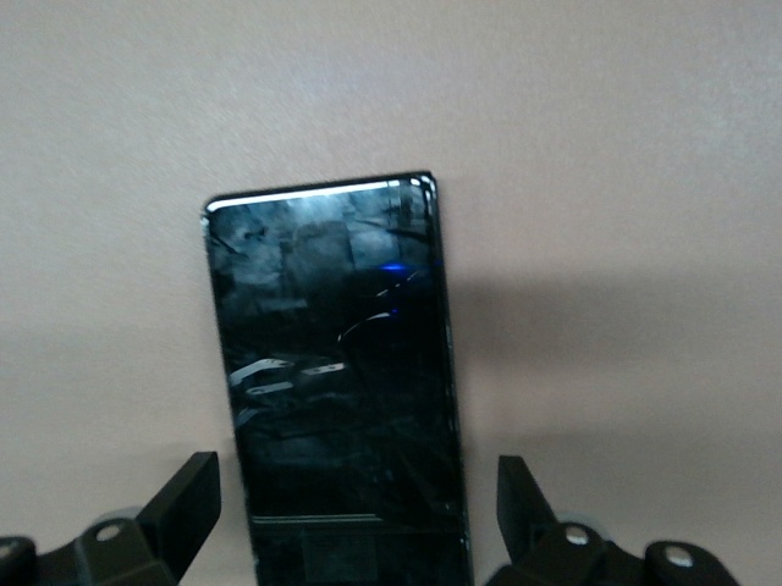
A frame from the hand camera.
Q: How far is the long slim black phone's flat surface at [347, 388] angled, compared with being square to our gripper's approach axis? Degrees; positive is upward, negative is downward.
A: -1
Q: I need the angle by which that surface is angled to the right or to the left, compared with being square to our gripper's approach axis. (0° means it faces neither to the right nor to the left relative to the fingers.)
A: 2 degrees left.
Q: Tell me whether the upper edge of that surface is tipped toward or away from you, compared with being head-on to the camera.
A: Toward.
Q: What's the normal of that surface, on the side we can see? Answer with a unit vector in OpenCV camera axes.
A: [-0.03, 0.13, -0.99]
